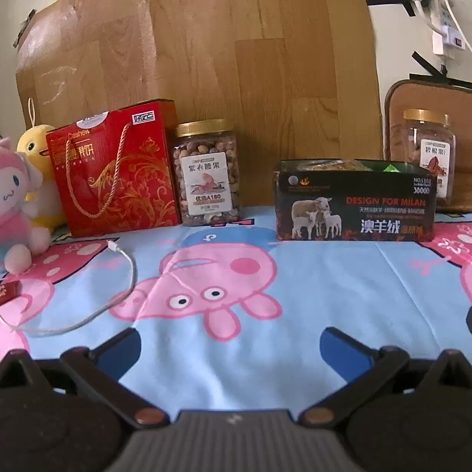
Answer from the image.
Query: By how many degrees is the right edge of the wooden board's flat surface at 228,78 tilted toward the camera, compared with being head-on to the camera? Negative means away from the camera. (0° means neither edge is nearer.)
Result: 5
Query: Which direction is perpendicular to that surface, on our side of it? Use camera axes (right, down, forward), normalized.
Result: (-0.06, 0.42, -0.91)
